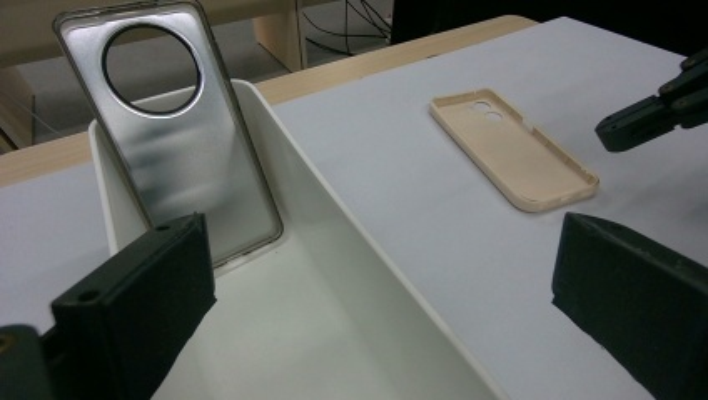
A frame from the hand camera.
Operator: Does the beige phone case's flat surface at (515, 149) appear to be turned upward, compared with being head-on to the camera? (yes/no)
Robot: Yes.
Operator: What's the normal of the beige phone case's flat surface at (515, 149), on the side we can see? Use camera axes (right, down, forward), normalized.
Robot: x=0.00, y=-0.70, z=-0.72
